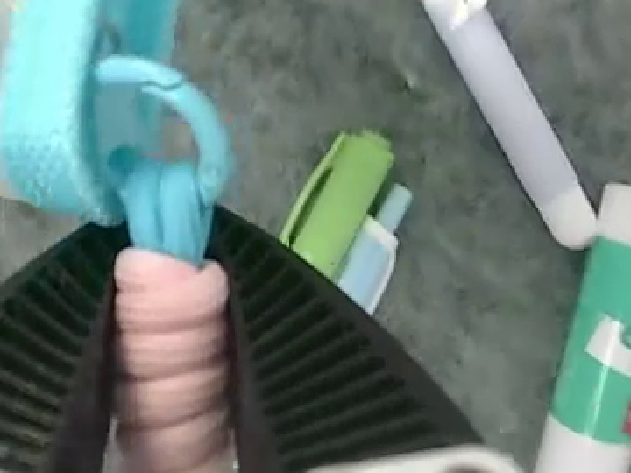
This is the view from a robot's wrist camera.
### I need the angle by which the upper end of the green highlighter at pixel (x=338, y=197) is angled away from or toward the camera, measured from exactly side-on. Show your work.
Ends: upper (x=373, y=132); lower (x=304, y=263)
Axis, lower to upper (right, down, forward): (0.47, -0.87, -0.12)
Result: 4° toward

